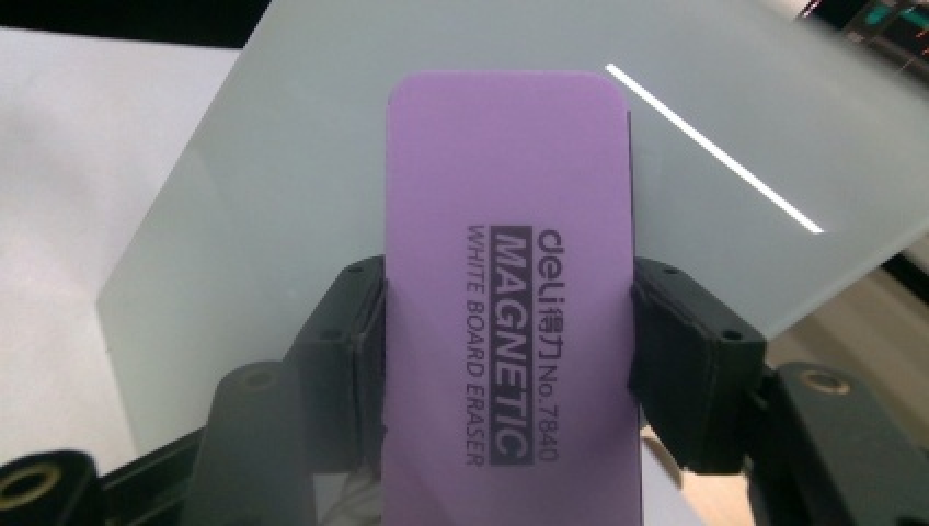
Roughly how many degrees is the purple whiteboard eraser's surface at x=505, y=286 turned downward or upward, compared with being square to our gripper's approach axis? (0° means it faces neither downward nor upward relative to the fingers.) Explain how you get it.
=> Normal (right, down, forward): [-0.02, -0.09, -1.00]
Fingers: [-0.01, -0.31, 0.95]
Result: Upward by 23°.
